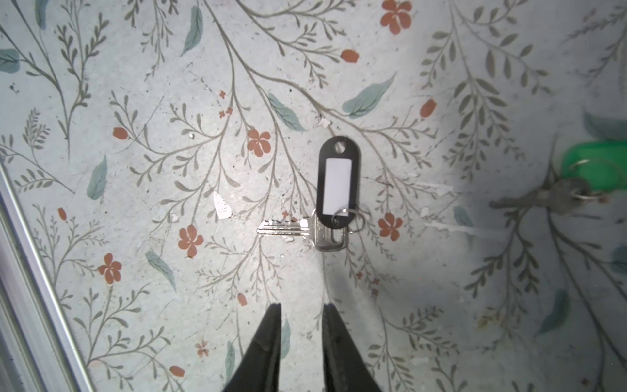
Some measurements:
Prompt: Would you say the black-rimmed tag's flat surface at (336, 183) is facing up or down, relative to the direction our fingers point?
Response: up

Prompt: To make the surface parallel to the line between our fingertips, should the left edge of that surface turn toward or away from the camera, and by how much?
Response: turn it 8° toward the camera

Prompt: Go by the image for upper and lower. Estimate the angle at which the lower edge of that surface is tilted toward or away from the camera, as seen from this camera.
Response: 1° away

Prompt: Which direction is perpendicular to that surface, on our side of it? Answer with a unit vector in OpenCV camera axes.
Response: x=-0.09, y=0.07, z=-0.99

